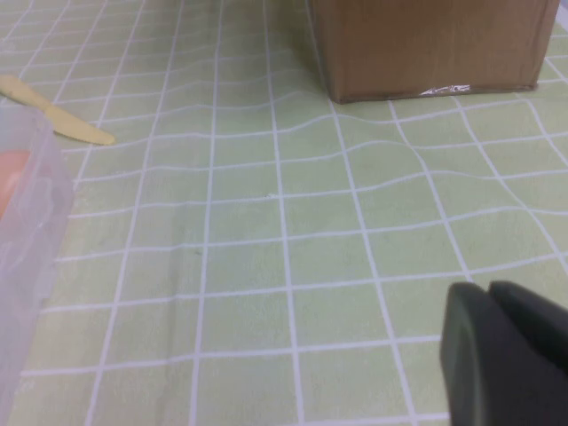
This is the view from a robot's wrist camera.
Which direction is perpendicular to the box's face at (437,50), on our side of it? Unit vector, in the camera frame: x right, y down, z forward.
(-0.01, 0.65, -0.76)
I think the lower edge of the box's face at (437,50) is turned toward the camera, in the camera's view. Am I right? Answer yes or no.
no
